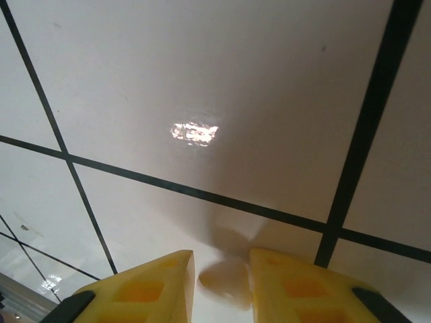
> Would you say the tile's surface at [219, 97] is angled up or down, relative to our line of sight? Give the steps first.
Normal (right, down, forward): (-0.40, 0.53, -0.75)
Result: Down.
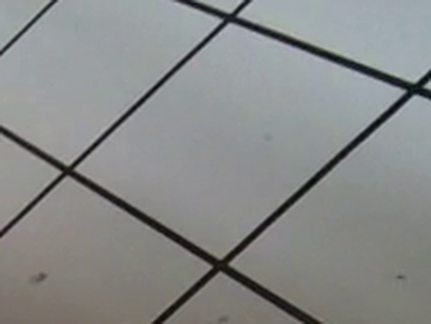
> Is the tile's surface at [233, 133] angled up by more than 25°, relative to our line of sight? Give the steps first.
Normal (right, down, forward): (-0.20, -0.67, -0.72)
Result: Yes.
